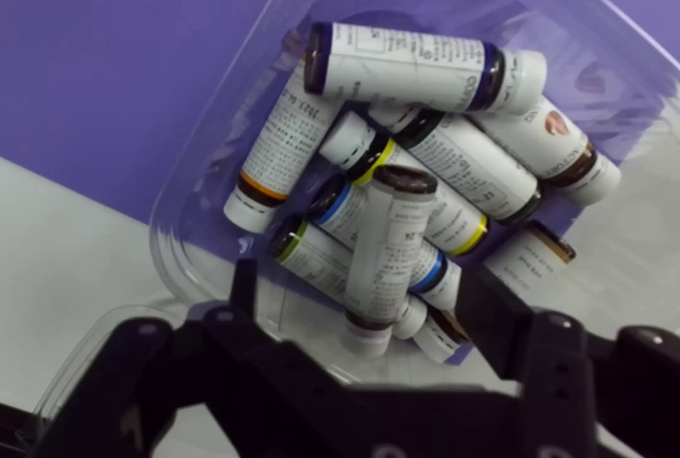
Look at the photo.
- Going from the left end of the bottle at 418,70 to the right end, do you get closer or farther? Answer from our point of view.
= farther
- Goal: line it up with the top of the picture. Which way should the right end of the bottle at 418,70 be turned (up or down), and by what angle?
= turn it up by 6 deg
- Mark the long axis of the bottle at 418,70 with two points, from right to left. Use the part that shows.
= 544,84 and 305,58
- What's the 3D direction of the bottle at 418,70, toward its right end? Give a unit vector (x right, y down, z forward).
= (0.98, 0.10, 0.16)
